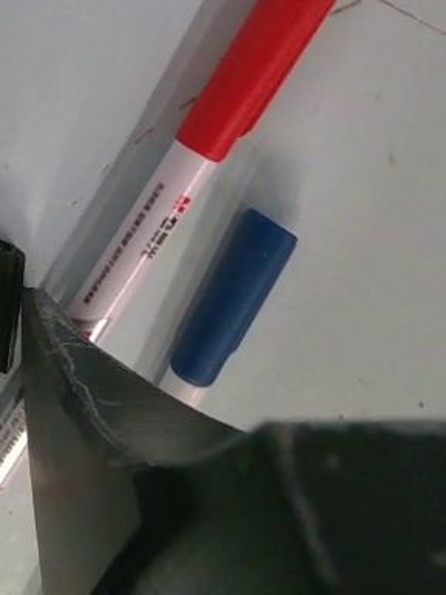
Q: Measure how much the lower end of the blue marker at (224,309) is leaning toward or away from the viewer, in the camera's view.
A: Away from the viewer by 18 deg.
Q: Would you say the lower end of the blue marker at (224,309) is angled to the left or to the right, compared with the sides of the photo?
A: To the left.
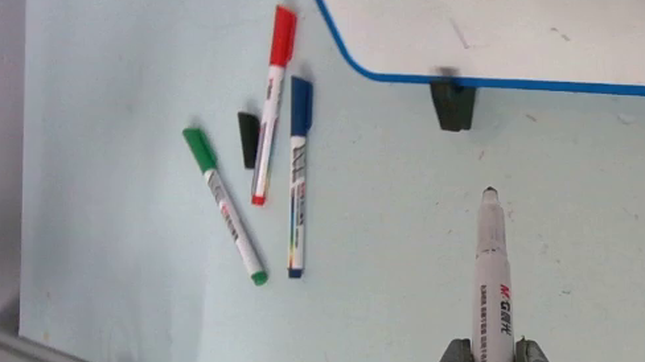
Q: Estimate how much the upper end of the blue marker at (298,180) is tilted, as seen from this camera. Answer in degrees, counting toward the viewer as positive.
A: -4
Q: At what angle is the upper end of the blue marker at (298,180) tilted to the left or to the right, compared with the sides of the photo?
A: To the right by 2 deg.
